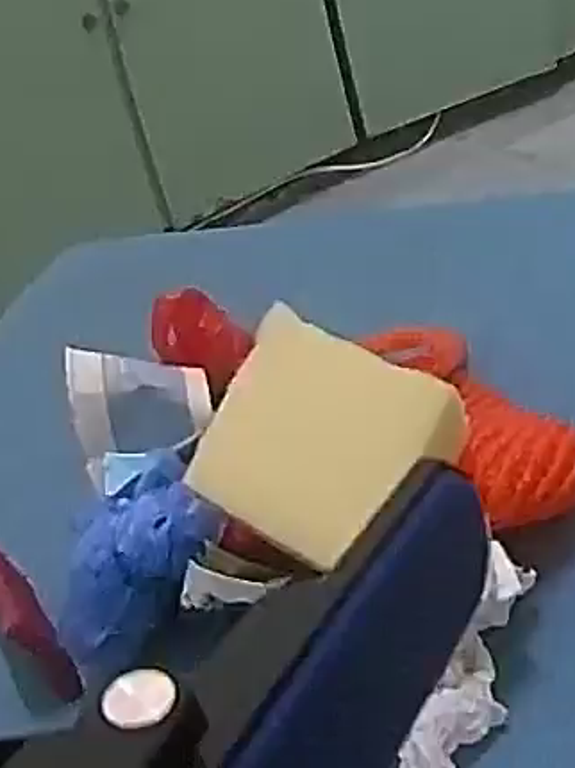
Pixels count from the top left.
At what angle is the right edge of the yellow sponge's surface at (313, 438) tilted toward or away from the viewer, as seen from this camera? Toward by 24 degrees.
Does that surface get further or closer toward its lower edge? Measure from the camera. Closer.
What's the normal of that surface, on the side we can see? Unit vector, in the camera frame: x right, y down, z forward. x=-0.39, y=-0.40, z=-0.83
